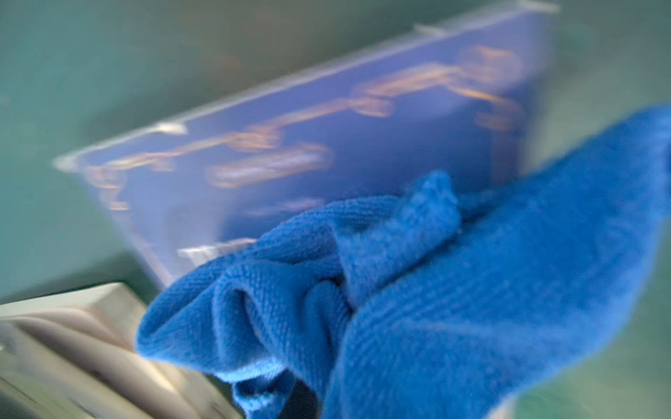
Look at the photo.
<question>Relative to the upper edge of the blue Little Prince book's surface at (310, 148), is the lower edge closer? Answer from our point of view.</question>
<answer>No</answer>
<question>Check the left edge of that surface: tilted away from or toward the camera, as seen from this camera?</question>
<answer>Away from the camera</answer>
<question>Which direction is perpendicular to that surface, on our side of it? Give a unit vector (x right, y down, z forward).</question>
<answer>[-0.11, 0.49, -0.86]</answer>
